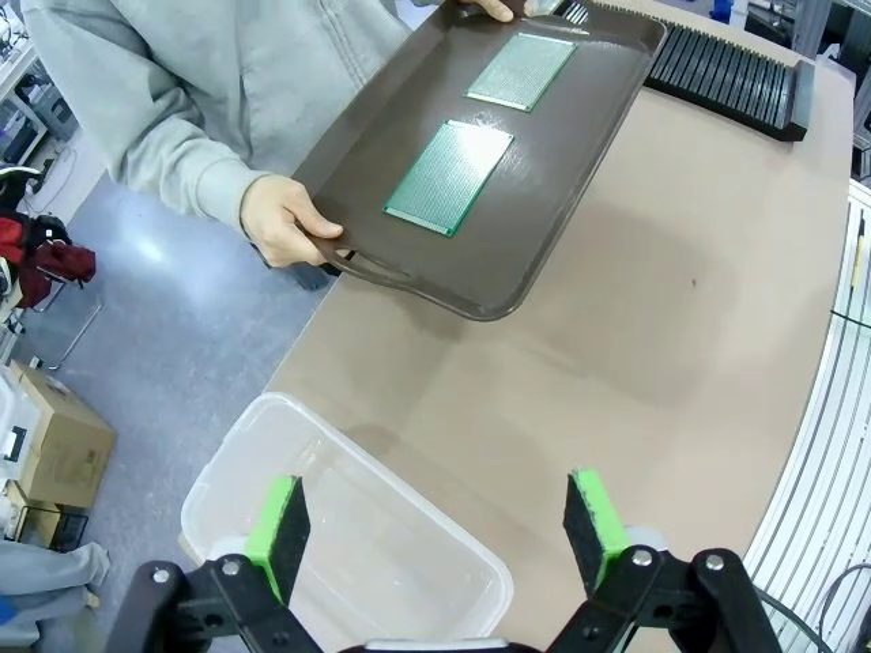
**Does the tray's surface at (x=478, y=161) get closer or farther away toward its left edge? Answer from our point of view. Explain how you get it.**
Normal (right, down, forward): x=-0.33, y=-0.34, z=-0.88
Result: Farther away

